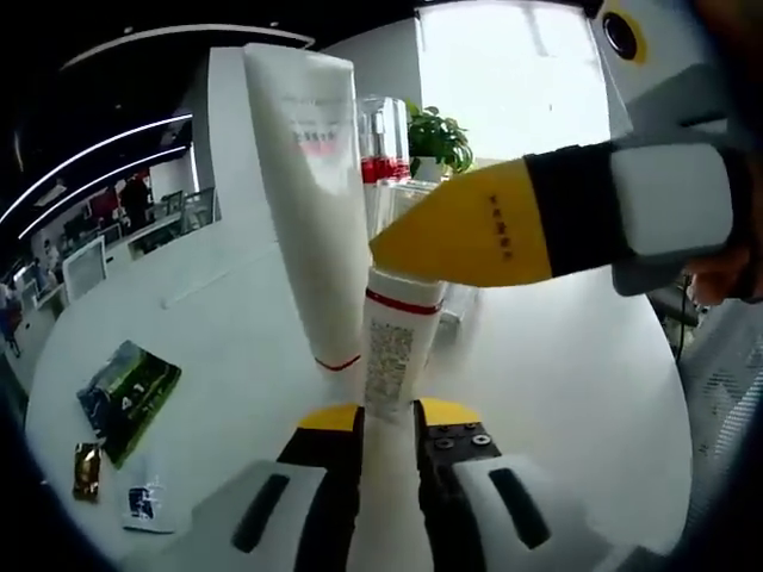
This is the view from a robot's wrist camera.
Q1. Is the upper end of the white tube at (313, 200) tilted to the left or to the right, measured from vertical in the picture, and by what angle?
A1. left by 7 degrees

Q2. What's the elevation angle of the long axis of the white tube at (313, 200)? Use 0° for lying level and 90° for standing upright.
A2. 86 degrees

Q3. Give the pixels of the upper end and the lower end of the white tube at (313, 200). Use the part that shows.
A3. (302, 34) and (346, 369)

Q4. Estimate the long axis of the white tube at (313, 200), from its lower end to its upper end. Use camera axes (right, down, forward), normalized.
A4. [-0.09, -0.90, -0.43]

